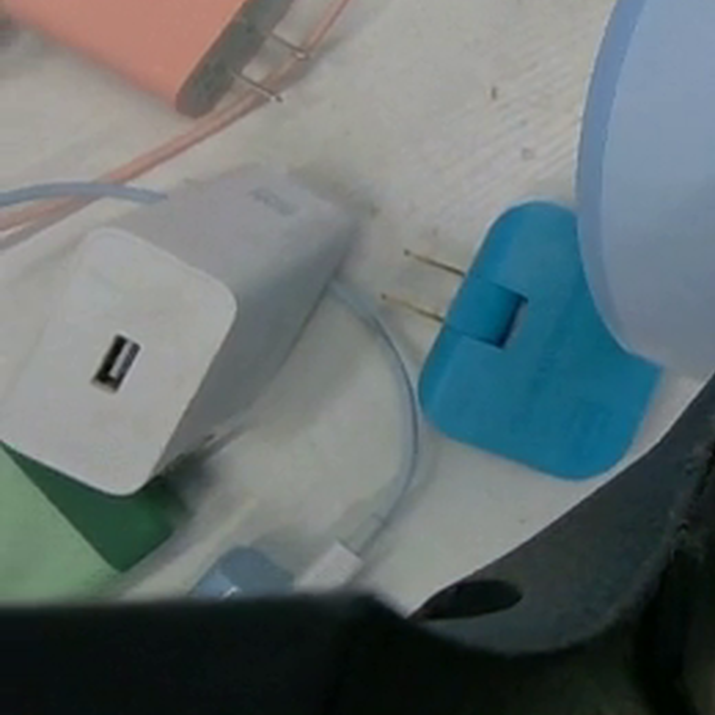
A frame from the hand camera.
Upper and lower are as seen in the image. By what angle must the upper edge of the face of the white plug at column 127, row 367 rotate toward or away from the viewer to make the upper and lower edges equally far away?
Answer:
Turn it away from the viewer by 25 deg.
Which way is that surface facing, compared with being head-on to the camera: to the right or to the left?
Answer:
To the left.
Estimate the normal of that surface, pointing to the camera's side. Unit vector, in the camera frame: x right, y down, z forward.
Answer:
(-0.36, 0.37, -0.86)
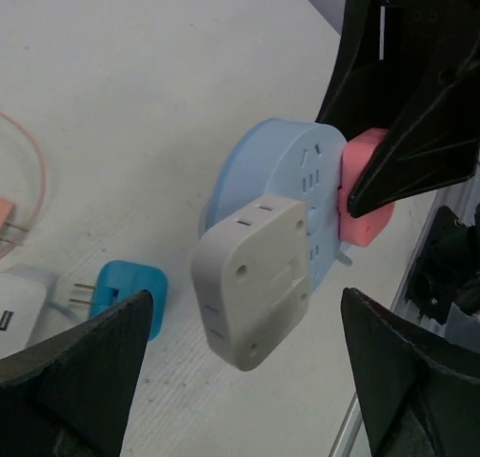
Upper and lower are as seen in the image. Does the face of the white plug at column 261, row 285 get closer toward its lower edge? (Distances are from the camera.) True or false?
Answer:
False.
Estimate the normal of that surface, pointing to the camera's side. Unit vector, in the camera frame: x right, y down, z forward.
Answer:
(0.74, 0.24, -0.62)
